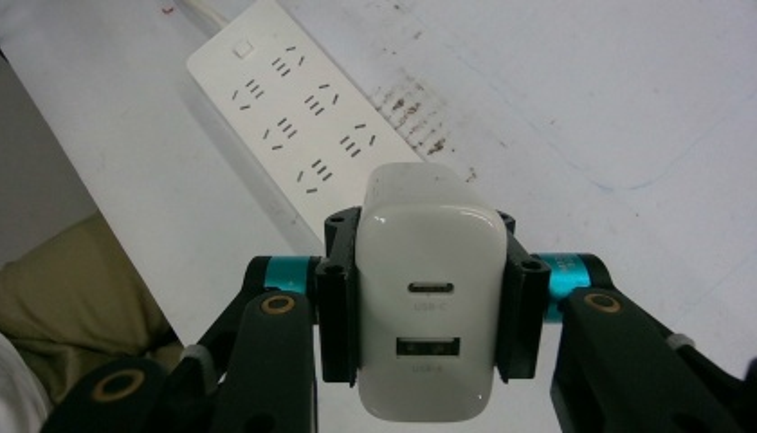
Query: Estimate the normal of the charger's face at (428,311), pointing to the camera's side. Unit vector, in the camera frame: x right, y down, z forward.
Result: [-0.01, 0.28, -0.96]
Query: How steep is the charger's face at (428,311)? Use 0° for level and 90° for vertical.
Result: 28 degrees.
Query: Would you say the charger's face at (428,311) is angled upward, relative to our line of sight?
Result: No.
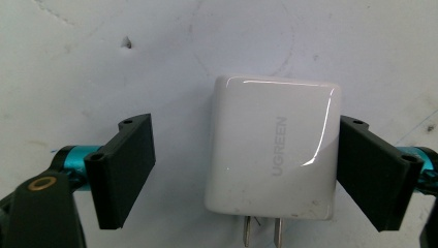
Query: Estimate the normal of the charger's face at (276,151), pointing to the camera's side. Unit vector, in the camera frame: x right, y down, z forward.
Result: [0.02, -0.04, -1.00]
